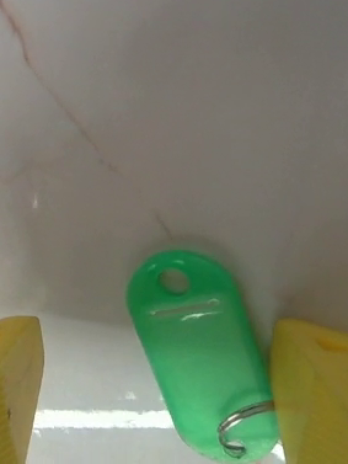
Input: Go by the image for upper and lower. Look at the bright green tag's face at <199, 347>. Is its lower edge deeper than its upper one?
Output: yes
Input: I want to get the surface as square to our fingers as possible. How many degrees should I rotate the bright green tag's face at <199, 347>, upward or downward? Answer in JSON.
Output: {"turn": "down", "degrees": 8}
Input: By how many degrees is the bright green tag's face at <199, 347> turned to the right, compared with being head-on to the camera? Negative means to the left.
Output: -7
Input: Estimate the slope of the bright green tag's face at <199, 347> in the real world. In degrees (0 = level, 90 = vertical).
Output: 2°
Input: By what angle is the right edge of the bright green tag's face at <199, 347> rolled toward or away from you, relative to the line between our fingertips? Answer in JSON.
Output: {"direction": "toward", "degrees": 10}
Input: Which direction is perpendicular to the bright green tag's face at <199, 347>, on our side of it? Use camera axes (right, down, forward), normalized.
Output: x=-0.14, y=0.44, z=-0.89
